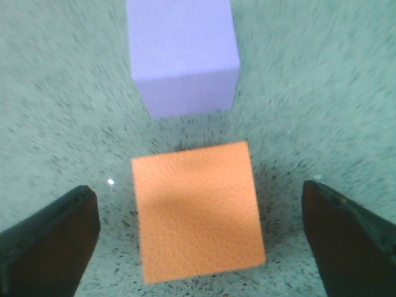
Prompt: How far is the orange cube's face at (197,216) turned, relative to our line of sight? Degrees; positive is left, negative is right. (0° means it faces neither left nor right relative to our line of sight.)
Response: 3

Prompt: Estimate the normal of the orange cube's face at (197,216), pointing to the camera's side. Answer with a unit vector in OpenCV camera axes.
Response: x=-0.05, y=-0.24, z=-0.97

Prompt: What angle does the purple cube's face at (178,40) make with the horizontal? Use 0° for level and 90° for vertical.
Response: 3°

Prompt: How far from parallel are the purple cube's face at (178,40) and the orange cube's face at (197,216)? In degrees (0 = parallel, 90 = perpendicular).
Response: 3°

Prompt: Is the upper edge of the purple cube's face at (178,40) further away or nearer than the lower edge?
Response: Further away

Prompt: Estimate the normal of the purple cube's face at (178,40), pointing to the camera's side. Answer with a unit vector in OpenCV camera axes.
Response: x=-0.05, y=-0.19, z=-0.98

